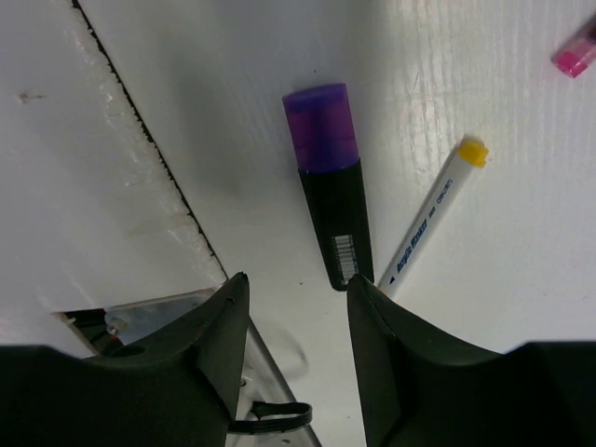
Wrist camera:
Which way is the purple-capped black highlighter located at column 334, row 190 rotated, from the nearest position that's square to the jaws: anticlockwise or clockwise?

anticlockwise

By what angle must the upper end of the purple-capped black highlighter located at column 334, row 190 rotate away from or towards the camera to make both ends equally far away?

turn it away from the camera by 30 deg

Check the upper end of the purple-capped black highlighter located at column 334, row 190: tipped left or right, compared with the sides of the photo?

left

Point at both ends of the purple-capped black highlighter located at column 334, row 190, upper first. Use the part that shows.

column 313, row 88 and column 354, row 288

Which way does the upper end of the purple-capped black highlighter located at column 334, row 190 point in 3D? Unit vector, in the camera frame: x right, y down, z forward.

[-0.23, -0.82, -0.52]

